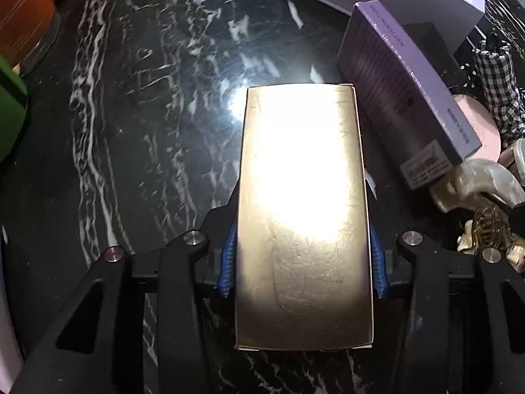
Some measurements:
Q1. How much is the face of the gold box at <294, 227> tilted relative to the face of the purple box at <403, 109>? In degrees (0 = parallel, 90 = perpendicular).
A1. 84°

